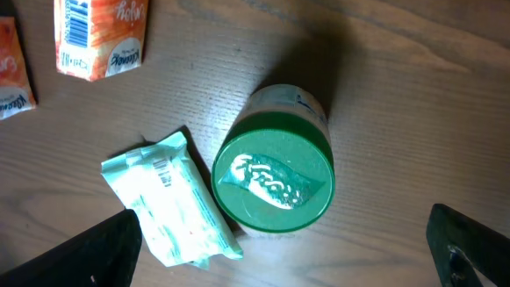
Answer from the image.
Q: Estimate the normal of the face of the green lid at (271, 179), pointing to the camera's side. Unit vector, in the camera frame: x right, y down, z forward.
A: [-0.14, 0.39, -0.91]
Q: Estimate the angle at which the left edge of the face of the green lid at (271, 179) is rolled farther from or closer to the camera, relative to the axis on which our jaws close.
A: 3 degrees farther
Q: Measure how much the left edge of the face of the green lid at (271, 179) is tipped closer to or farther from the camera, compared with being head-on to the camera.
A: 6 degrees farther
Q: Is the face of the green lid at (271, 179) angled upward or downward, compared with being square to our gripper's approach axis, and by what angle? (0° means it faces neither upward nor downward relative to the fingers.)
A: 5 degrees up
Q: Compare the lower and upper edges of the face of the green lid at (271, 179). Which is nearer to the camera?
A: Upper
